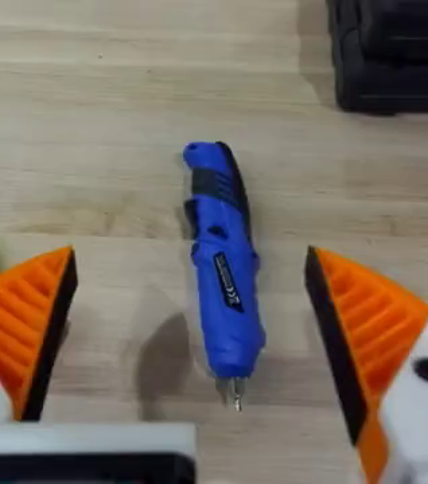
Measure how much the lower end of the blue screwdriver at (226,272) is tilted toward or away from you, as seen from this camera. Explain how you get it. Ends: lower (240,410); upper (212,140)
Axis, upper to lower (right, down, forward): x=0.09, y=0.94, z=-0.33
Result: 17 degrees toward.
